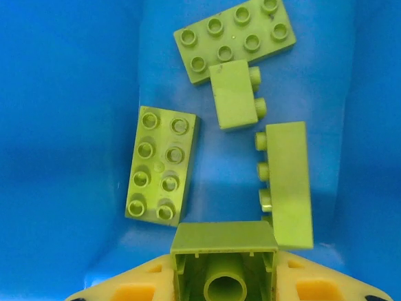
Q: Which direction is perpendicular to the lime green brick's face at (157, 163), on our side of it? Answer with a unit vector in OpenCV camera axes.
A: (-0.13, 0.02, -0.99)
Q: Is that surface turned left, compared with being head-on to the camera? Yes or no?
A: yes
